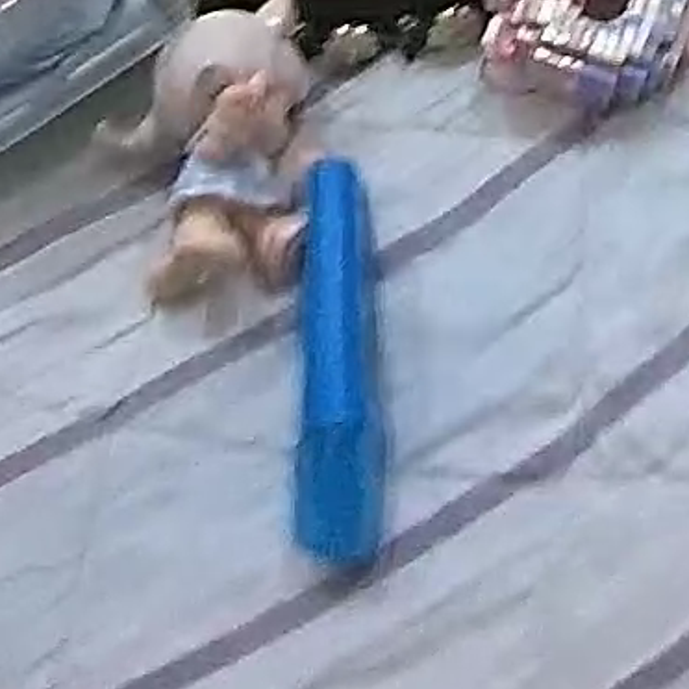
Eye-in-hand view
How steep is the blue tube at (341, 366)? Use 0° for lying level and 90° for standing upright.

1 degree

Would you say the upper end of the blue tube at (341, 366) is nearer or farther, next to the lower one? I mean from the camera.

farther

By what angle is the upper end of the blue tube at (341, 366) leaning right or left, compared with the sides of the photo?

1 degree left

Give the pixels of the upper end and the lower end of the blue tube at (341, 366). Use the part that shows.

(339, 160) and (343, 569)

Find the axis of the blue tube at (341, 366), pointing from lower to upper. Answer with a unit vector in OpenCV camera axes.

x=-0.01, y=-0.94, z=0.33

